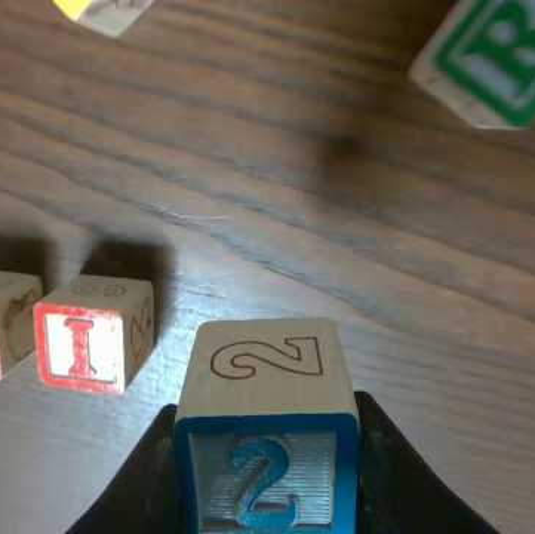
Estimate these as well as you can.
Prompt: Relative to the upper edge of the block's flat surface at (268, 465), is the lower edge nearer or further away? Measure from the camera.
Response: further away

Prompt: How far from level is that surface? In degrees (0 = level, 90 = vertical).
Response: 7°

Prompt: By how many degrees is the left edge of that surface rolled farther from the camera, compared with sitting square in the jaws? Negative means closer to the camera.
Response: 0

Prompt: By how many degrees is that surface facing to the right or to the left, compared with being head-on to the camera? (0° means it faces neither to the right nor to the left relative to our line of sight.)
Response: 2° right

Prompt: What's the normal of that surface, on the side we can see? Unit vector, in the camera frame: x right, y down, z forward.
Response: [0.03, 0.32, -0.95]

